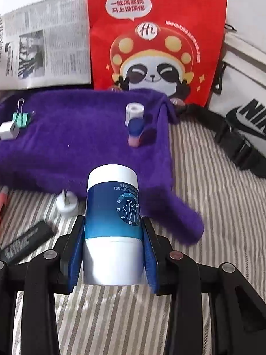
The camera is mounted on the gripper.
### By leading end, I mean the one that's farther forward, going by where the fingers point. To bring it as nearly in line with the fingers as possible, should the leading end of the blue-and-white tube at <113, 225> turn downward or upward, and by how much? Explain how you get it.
Ends: upper <111, 164>; lower <114, 285>
Axis, lower to upper (right, down, forward): x=-0.08, y=-0.86, z=0.50
Fingers: x=-0.11, y=-0.27, z=0.96
Result: Turn it downward by 44 deg

